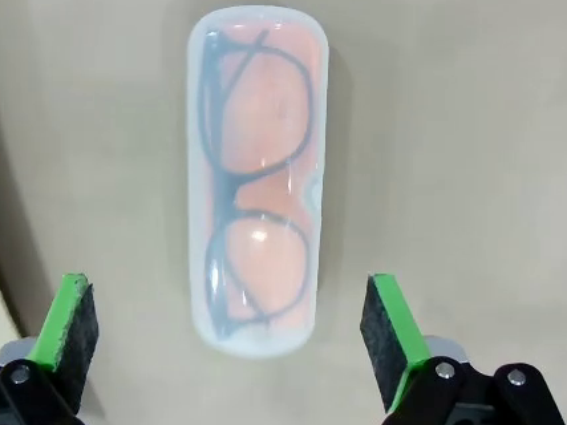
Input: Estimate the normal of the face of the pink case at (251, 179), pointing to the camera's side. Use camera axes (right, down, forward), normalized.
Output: (-0.05, 0.32, -0.95)
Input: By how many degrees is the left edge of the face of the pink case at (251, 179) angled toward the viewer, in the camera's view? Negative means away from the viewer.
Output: -7
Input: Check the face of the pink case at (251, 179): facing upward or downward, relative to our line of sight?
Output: Downward.
